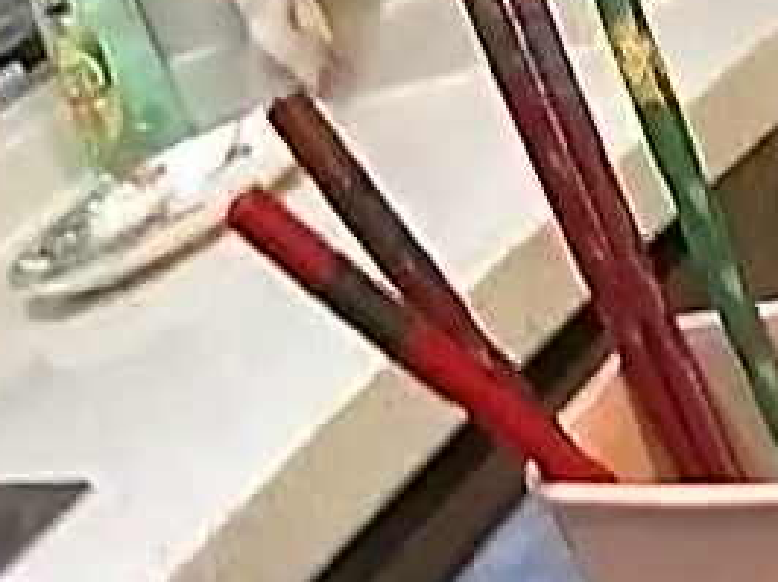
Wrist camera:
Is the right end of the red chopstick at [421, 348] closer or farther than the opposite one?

farther

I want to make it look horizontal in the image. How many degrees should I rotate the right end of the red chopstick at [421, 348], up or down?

turn it 37 degrees up

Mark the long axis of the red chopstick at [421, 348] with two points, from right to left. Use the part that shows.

[614, 491] and [232, 202]

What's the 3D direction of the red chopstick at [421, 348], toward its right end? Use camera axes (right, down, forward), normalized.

(0.76, 0.56, 0.33)

